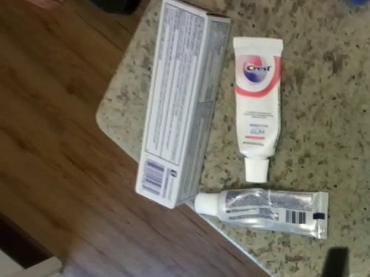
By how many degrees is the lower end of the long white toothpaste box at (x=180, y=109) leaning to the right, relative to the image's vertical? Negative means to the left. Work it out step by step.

Ends: lower (x=166, y=207); upper (x=194, y=6)
Result: -8

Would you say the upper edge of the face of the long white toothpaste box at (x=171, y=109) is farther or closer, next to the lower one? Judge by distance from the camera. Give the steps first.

Normal (right, down, forward): x=-0.58, y=0.18, z=-0.80
Result: Closer

